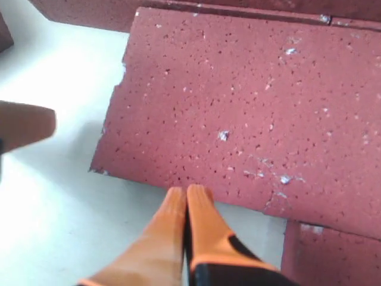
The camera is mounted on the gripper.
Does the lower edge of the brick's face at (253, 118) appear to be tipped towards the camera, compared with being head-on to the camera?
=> Yes
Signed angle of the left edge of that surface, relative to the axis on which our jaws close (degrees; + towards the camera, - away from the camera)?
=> -11
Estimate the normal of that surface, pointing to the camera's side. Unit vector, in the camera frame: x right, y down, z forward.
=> (-0.16, -0.20, -0.97)
